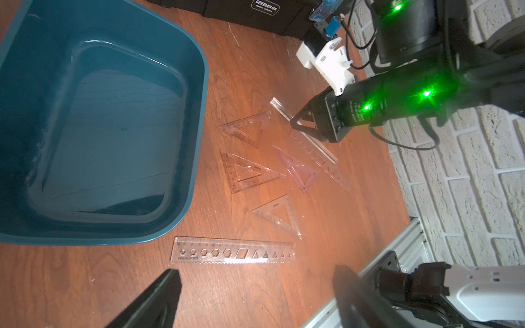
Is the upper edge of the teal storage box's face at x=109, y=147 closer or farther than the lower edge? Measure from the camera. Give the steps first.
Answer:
Normal (right, down, forward): (0.51, -0.21, -0.84)
Result: farther
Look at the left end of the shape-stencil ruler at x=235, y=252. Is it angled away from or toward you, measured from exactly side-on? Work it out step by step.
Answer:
Ends: left x=171, y=250; right x=295, y=253
Axis, right to left (right, down, forward): (-0.85, -0.23, -0.47)
Result: toward
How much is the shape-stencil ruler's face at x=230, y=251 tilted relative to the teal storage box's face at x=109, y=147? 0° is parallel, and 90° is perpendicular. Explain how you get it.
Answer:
Normal (right, down, forward): (0.51, -0.19, -0.84)
Other normal: (0.51, -0.21, -0.84)
Result: 1 degree
